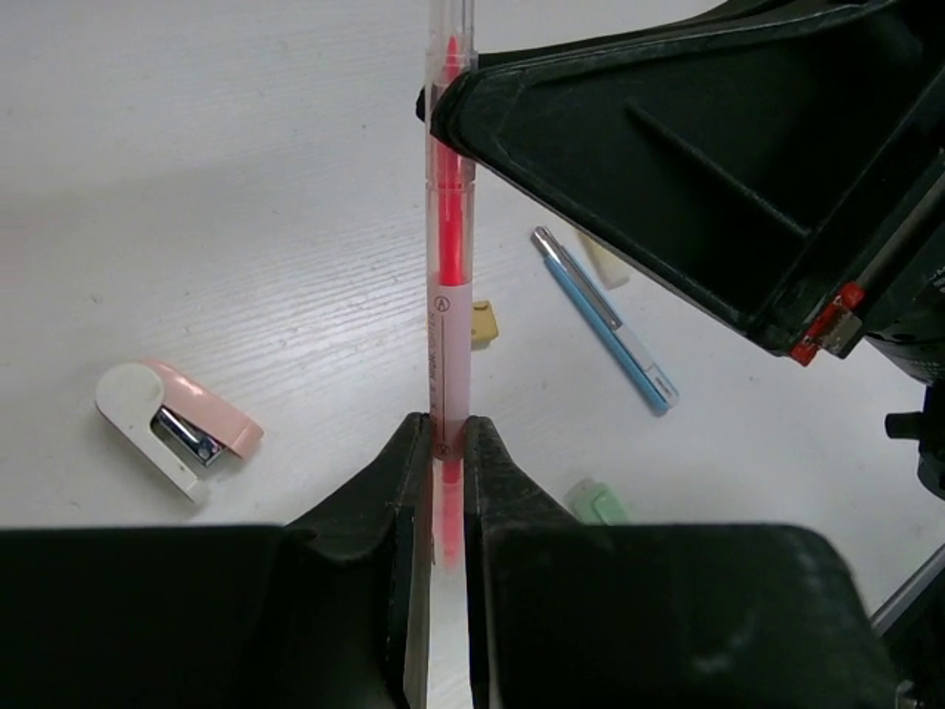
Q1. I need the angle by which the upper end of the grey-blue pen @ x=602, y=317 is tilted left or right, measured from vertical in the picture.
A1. Left by 38°.

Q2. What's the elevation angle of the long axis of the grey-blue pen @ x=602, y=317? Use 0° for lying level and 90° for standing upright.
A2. 2°.

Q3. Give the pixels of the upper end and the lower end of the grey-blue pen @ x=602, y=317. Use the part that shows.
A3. x=534, y=229 and x=671, y=407

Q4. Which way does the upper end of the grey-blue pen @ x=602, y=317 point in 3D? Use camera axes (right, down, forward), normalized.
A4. x=-0.61, y=-0.79, z=0.02

